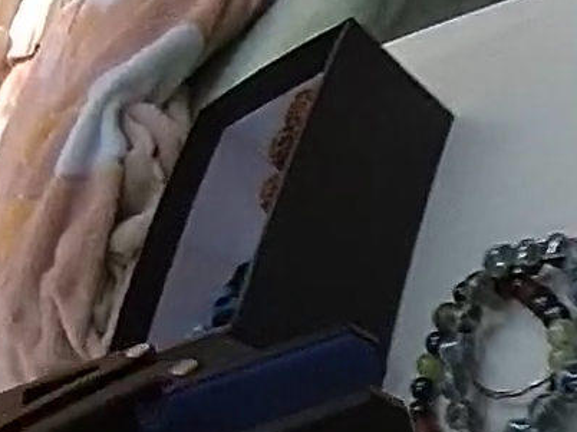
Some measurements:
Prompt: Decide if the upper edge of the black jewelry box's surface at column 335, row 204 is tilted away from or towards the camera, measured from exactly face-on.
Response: away

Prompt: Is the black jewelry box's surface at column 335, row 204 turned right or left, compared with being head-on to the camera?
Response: right

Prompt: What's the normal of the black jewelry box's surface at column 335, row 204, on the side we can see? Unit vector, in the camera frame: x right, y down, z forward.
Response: [0.57, -0.20, -0.80]

